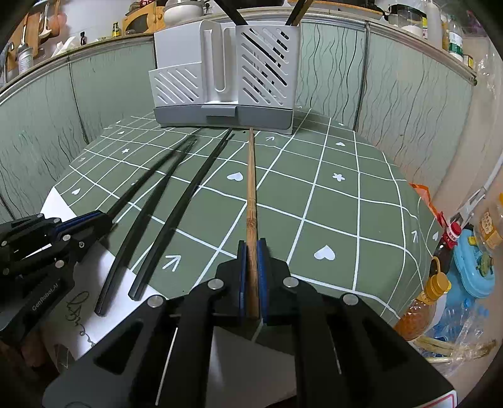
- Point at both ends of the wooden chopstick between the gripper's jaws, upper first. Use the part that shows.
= 251,128 and 252,318
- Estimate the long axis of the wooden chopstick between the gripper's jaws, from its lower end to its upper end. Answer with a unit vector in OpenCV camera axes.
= x=0.00, y=-0.67, z=0.74
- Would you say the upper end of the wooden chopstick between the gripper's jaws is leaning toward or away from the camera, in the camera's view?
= Away
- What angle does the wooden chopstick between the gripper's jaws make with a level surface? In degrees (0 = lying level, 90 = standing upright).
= 2 degrees
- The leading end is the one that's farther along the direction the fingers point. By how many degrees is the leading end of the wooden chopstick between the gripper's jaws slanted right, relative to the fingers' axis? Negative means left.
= 0
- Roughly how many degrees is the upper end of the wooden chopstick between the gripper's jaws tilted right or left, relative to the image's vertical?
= 0 degrees
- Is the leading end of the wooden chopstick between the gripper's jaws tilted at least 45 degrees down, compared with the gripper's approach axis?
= No
